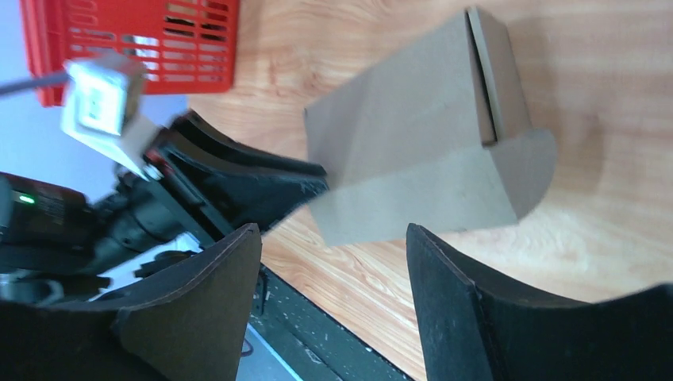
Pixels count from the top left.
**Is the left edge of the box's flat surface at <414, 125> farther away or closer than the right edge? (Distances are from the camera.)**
farther away

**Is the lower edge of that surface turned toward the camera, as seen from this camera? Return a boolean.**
true

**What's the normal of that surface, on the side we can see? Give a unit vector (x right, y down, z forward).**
[-0.77, -0.07, -0.64]

